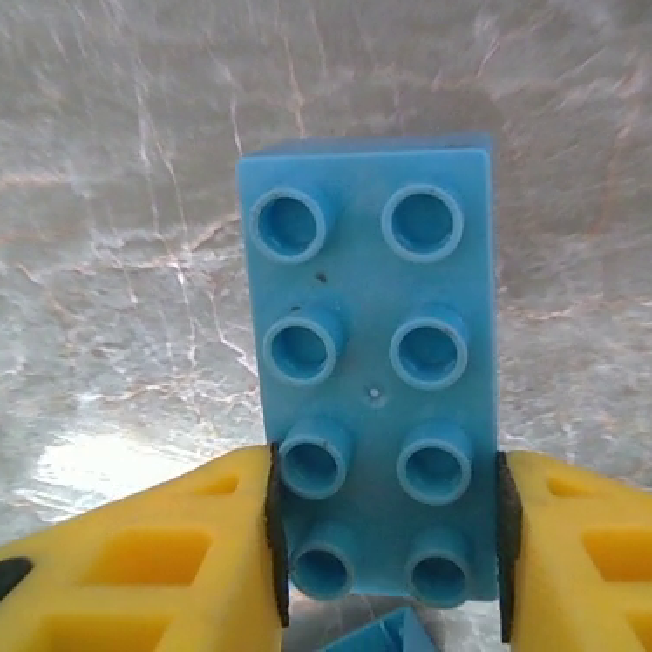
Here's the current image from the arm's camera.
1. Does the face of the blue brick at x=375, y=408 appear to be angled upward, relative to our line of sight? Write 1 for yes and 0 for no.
0
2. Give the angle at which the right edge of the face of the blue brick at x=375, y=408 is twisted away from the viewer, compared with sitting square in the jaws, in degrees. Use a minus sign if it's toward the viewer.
-6
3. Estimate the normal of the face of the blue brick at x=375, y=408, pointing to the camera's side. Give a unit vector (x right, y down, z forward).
[-0.19, 0.32, -0.93]
